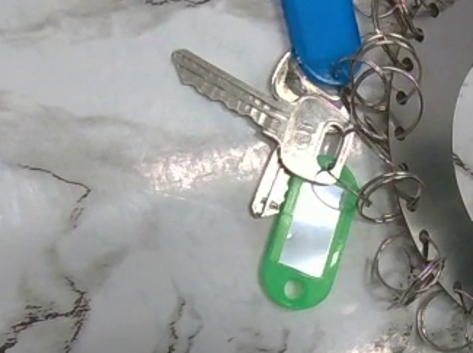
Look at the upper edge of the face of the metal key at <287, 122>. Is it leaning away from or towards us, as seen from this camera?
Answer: Away from us
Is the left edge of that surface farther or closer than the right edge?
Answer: Closer
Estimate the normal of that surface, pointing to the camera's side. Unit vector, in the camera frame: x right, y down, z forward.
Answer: x=0.30, y=-0.21, z=-0.93
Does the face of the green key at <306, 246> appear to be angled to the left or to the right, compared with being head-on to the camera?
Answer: To the right
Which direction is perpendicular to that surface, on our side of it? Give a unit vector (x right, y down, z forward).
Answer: x=0.26, y=-0.13, z=-0.96
